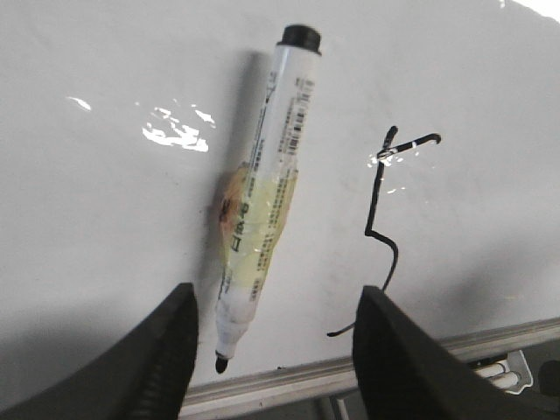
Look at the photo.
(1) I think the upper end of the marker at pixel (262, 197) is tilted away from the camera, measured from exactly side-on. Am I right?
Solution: No
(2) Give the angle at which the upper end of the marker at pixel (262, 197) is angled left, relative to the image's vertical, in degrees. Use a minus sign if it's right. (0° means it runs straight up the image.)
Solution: -13
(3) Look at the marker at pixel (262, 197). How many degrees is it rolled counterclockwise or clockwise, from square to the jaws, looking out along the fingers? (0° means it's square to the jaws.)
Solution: Clockwise by 11°
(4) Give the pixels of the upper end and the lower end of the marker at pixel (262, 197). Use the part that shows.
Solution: (302, 25) and (221, 372)
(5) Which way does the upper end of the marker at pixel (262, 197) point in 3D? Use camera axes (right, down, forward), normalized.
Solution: [0.23, -0.94, -0.24]
